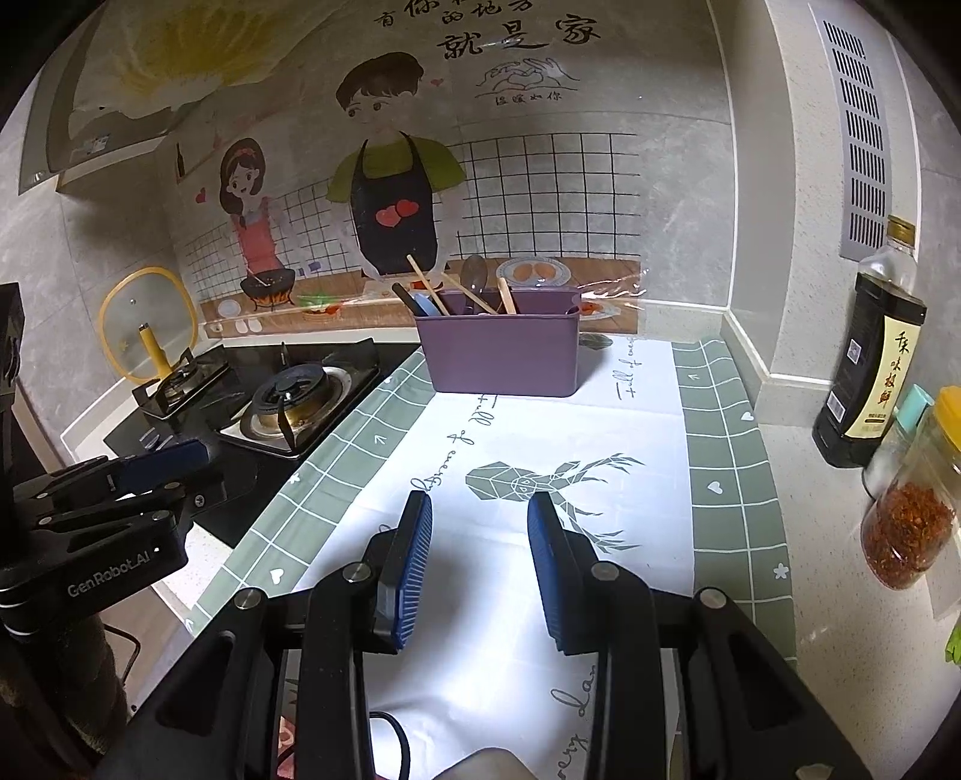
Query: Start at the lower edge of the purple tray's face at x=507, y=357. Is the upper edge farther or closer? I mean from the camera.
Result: Closer
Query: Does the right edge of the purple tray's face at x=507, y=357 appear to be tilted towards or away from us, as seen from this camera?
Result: Towards
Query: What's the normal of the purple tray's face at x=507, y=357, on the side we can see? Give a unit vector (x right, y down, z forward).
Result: x=-0.25, y=0.56, z=-0.79
